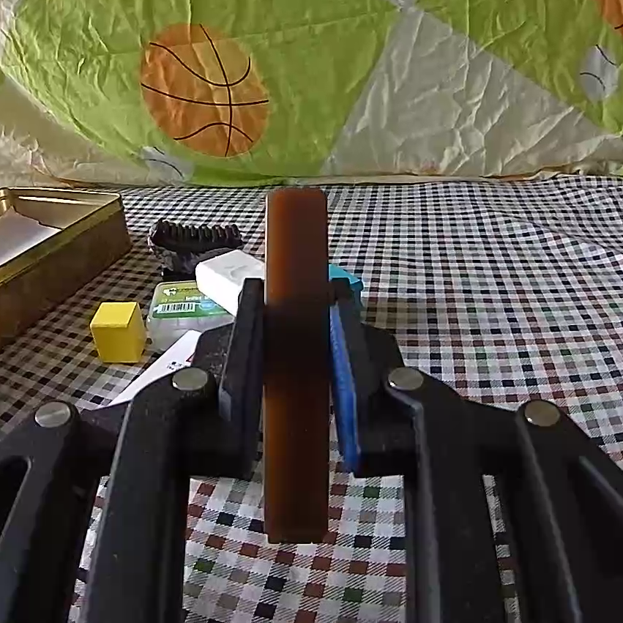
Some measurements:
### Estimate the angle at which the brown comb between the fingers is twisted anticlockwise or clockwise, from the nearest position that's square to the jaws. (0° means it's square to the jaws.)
Anticlockwise by 1°.

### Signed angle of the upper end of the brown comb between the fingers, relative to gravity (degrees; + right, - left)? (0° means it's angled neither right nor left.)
4

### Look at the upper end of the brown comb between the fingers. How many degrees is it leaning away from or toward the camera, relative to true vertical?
Away by 39°.

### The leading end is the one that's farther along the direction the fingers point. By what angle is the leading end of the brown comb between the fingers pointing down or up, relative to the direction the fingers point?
Up by 52°.

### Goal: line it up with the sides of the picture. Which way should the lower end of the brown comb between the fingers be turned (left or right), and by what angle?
Turn it left by 1°.

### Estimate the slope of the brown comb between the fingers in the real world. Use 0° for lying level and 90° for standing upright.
50°.

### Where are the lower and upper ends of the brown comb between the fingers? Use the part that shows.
(300, 543) and (295, 189)

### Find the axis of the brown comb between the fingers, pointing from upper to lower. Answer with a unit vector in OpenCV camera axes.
[0.02, 0.99, -0.10]

